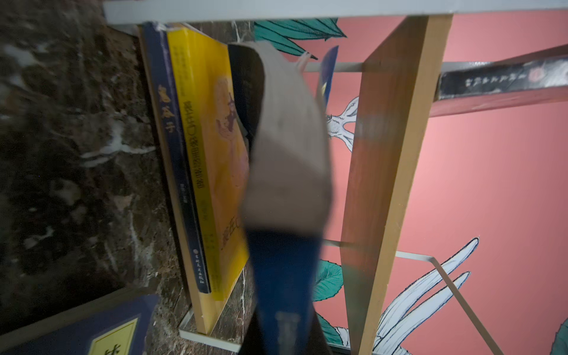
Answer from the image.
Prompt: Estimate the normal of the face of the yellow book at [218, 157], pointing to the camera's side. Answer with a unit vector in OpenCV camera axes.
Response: [0.98, 0.08, -0.20]

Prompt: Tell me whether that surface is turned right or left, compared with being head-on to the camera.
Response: Right.

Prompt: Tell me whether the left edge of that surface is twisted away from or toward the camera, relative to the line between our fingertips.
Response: Toward the camera.

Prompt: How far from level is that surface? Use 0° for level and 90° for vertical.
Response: 2 deg.

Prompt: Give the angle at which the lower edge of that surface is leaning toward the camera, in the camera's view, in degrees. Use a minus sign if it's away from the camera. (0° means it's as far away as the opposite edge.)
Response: -5

